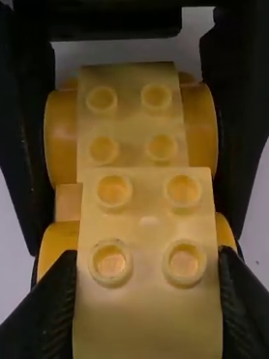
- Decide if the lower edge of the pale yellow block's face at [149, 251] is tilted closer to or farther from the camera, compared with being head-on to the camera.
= Closer
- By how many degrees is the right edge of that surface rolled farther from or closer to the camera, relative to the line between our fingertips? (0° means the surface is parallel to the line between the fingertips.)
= 1° farther
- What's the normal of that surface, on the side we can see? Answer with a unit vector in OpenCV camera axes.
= x=-0.02, y=-0.34, z=-0.94
